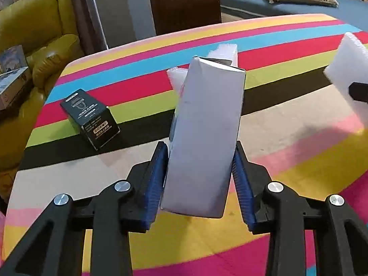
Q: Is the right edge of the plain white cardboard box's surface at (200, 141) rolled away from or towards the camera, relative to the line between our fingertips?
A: away
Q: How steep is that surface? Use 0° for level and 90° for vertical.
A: 45°
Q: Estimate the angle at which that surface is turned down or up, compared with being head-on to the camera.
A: 2° down
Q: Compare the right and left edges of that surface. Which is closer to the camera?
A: left
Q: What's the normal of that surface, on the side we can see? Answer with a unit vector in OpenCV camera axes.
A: (0.08, 0.01, -1.00)
